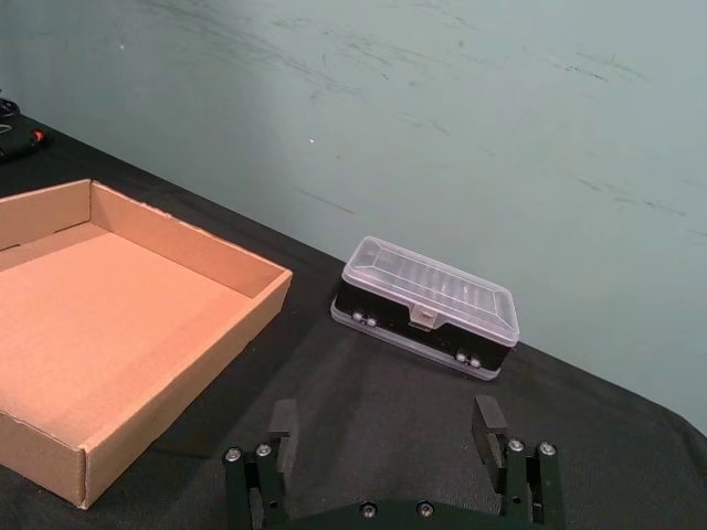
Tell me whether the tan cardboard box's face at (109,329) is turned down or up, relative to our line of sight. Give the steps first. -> Normal (right, down, forward): [0.31, -0.84, -0.44]
Result: up
